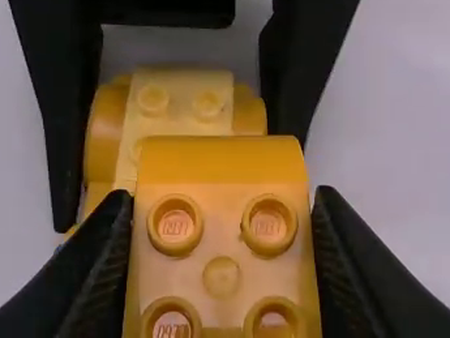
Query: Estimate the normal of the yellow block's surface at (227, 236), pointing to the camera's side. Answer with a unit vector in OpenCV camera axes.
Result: [0.06, -0.36, -0.93]
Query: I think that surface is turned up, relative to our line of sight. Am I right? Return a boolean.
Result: true
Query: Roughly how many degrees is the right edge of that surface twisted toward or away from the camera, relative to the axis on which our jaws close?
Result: 4° away
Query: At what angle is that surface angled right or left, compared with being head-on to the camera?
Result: 4° right
